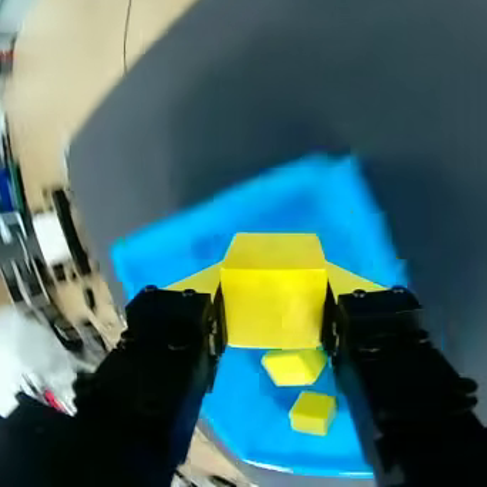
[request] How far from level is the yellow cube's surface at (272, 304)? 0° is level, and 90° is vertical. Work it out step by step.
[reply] Normal (right, down, forward): (-0.16, 0.28, -0.95)
Up: (-0.52, 0.32, -0.79)
Result: 23 degrees.
